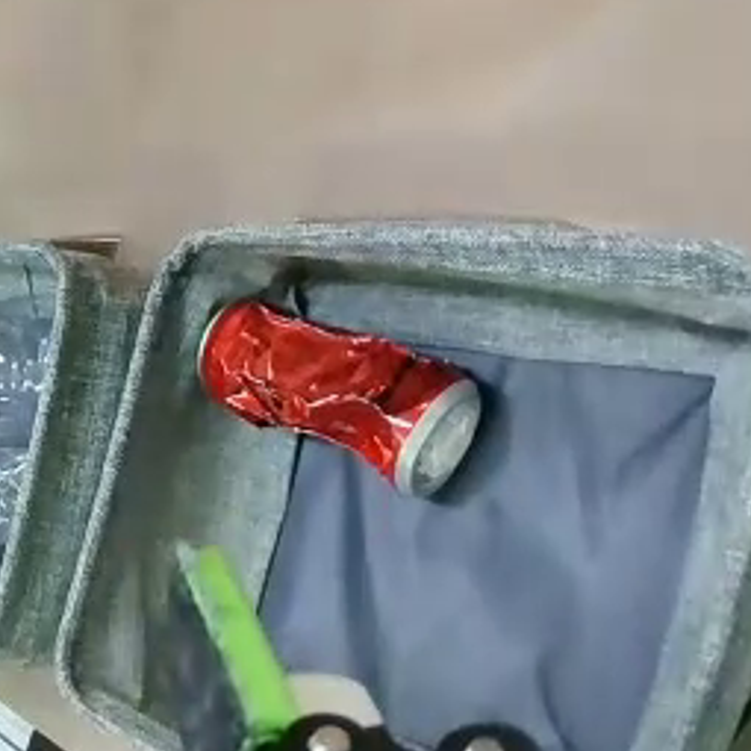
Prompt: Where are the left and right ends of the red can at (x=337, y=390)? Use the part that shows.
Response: (x=202, y=341) and (x=472, y=439)

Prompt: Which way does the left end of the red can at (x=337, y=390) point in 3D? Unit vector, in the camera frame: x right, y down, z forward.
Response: x=-0.81, y=-0.27, z=0.53

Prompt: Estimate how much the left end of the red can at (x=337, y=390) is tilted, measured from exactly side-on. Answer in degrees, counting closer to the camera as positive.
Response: -34

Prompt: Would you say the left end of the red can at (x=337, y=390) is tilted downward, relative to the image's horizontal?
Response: no

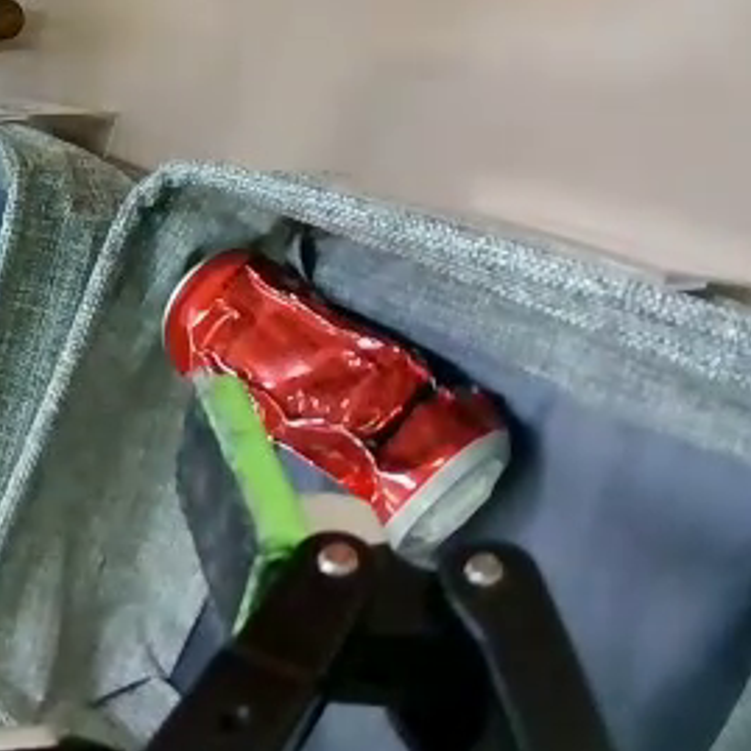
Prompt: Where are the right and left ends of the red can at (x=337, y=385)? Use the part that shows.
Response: (x=485, y=499) and (x=187, y=272)

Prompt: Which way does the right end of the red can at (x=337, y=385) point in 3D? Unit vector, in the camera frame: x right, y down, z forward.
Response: x=0.71, y=0.51, z=-0.48

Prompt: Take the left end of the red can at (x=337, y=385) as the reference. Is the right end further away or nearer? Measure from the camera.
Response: nearer

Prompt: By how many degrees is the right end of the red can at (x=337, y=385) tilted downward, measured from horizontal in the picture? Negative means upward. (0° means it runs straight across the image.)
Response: 37

